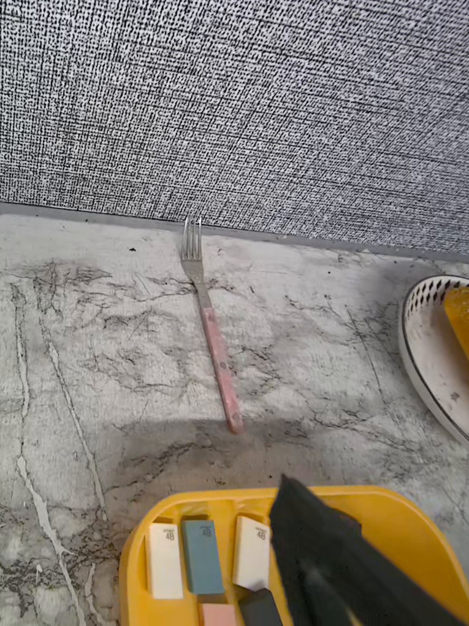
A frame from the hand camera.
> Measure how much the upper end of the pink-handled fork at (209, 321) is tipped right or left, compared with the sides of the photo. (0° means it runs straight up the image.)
15° left
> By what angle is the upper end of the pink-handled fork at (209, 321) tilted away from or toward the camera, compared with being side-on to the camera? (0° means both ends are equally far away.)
23° away
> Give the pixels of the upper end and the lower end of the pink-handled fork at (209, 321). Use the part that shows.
(181, 220) and (239, 433)
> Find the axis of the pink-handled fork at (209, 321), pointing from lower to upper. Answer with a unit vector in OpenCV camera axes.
[-0.26, -0.89, 0.37]
